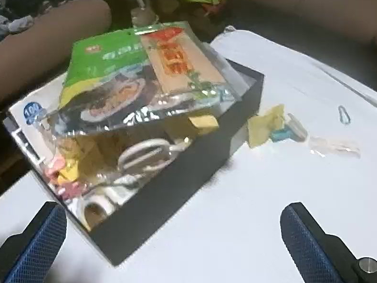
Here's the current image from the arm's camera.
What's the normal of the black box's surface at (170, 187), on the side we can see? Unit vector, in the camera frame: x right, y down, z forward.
x=0.75, y=0.48, z=-0.45
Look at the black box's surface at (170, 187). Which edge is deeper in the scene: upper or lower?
lower
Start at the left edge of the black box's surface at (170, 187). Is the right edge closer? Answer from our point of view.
nope
